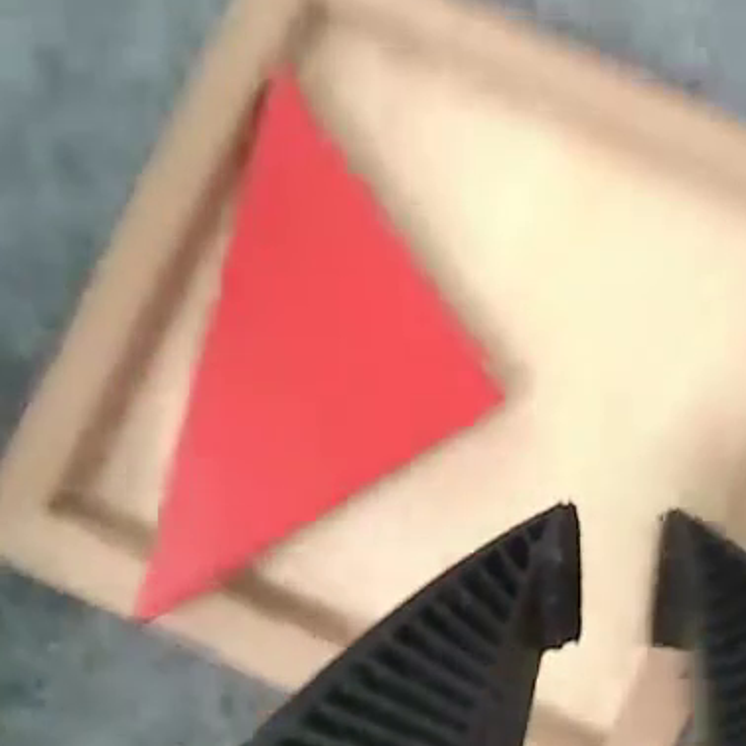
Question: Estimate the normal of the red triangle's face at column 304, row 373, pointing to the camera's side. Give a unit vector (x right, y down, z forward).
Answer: x=-0.30, y=-0.05, z=-0.95

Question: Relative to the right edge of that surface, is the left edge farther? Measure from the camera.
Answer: Yes.

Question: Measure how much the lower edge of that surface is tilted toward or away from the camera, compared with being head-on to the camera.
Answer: 3° toward the camera.

